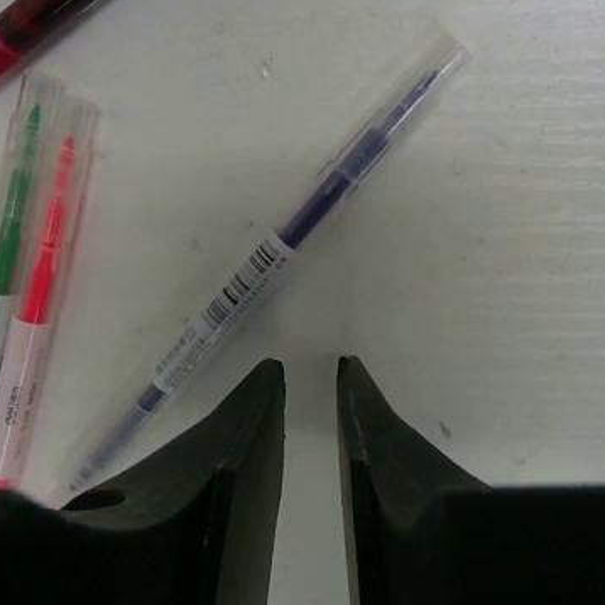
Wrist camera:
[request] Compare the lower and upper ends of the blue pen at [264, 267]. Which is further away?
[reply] Lower
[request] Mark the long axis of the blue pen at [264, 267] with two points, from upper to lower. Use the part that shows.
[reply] [458, 44] and [63, 500]
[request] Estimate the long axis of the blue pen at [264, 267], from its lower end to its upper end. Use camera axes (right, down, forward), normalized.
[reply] x=0.62, y=-0.68, z=-0.38
